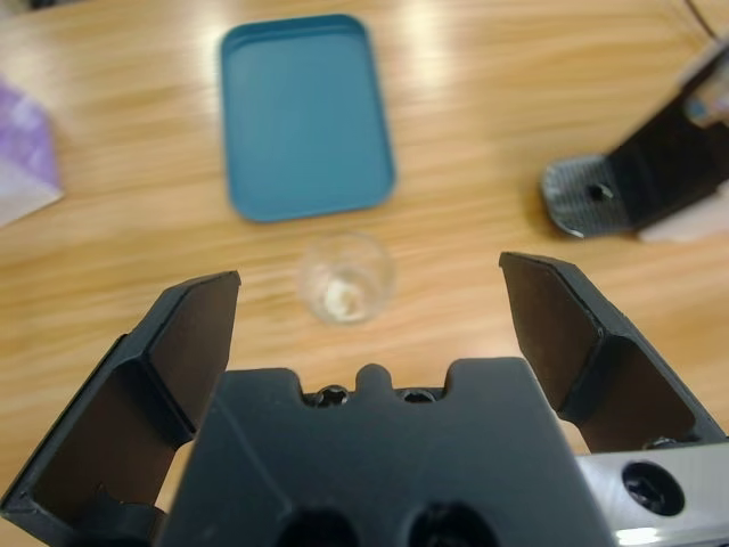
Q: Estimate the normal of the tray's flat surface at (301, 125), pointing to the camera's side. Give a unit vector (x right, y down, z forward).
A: x=0.01, y=-0.26, z=-0.97
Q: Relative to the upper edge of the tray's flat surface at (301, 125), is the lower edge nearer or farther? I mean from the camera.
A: Nearer.
